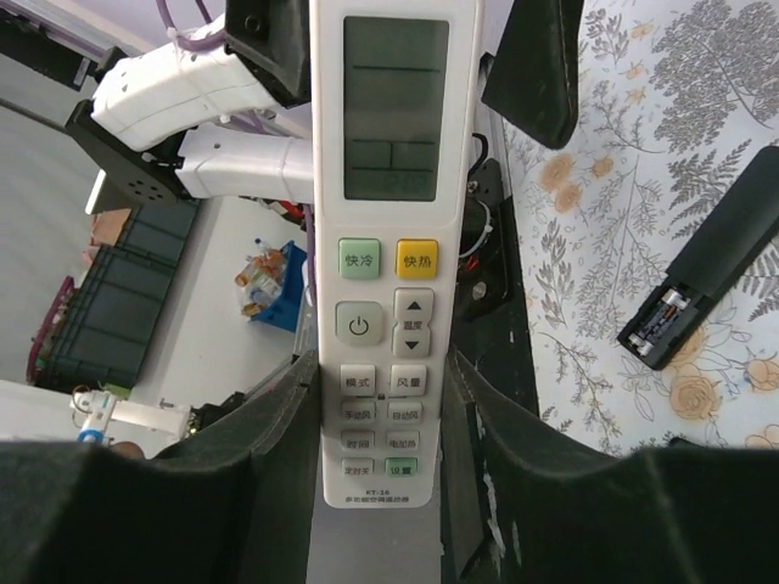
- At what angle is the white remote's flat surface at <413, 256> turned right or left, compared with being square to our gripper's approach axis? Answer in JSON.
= {"direction": "right", "degrees": 2}
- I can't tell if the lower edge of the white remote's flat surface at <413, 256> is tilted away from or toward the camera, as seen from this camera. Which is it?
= away
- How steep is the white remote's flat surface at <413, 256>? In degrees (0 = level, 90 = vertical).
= 78°
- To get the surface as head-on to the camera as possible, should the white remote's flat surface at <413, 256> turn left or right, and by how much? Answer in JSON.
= {"turn": "left", "degrees": 4}
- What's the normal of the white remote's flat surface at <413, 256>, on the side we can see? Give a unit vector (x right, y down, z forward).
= [0.03, 0.43, -0.90]
